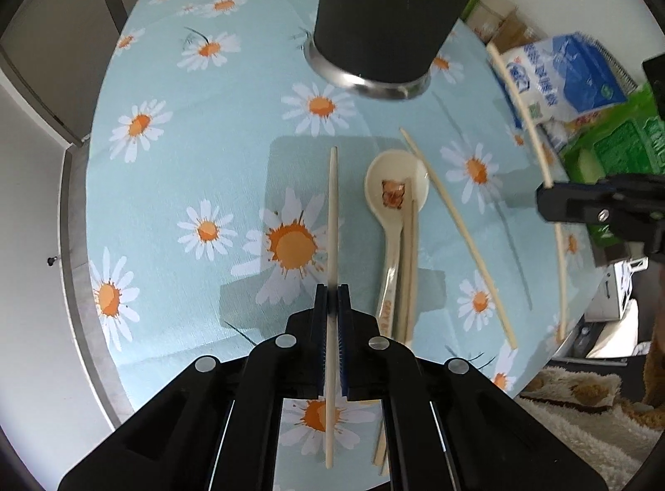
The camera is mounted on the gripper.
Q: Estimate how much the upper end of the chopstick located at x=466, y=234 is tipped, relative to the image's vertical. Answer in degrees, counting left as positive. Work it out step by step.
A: Ends: upper x=400, y=127; lower x=514, y=349
Result: 27
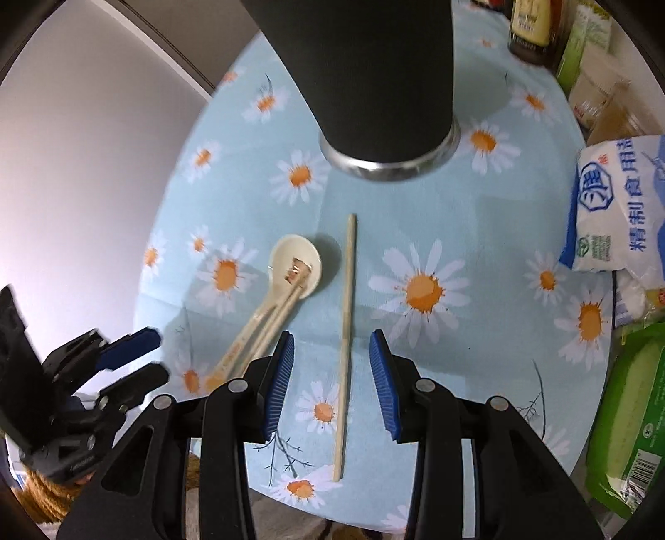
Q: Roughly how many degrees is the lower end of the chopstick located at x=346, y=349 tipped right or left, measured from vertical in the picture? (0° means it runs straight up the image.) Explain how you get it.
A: Ends: lower x=337, y=481; upper x=351, y=214
Result: Left by 3 deg.
